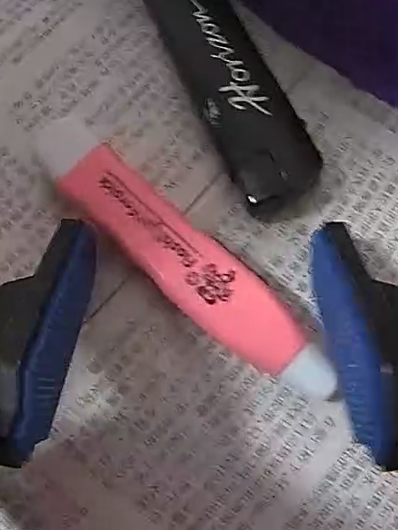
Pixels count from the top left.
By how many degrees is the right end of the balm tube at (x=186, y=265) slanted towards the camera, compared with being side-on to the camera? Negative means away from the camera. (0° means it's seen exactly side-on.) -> 11
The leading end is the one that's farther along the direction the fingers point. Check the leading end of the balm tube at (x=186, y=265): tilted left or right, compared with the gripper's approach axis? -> Left
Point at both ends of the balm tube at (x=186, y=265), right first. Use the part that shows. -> (x=335, y=394) and (x=45, y=127)
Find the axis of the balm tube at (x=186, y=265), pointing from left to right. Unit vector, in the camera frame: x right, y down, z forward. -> [0.72, 0.67, -0.16]
